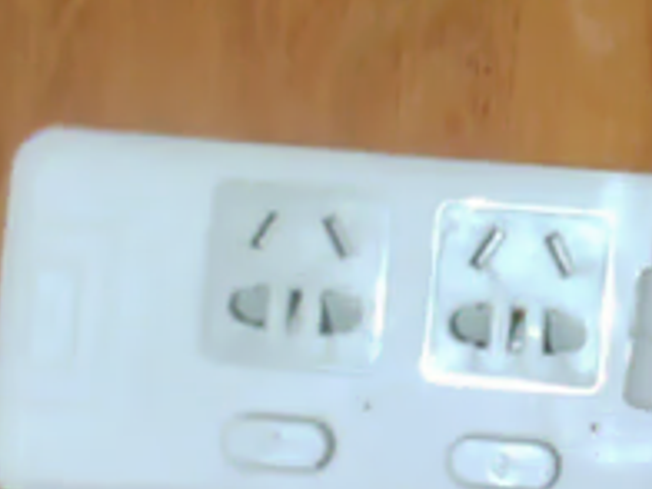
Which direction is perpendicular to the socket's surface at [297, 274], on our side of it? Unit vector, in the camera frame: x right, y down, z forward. x=-0.23, y=-0.07, z=-0.97
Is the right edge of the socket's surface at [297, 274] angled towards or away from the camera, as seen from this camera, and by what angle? Towards by 14°.
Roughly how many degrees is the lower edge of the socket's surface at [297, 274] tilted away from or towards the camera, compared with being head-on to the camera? Towards by 3°.
